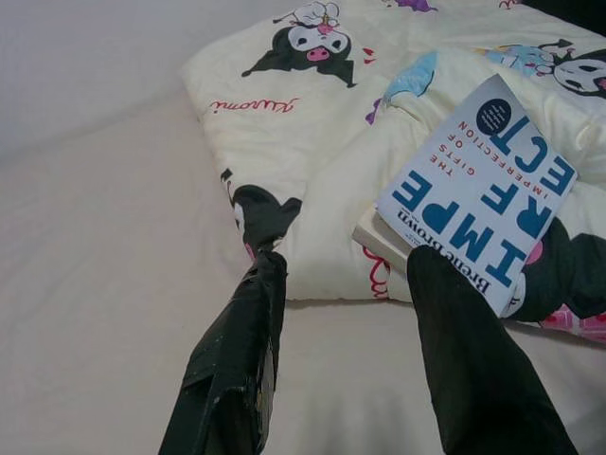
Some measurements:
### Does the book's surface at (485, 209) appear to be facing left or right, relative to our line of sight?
right

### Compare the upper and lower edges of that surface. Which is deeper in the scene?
upper

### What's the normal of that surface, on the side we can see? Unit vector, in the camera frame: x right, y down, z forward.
(0.13, -0.34, -0.93)

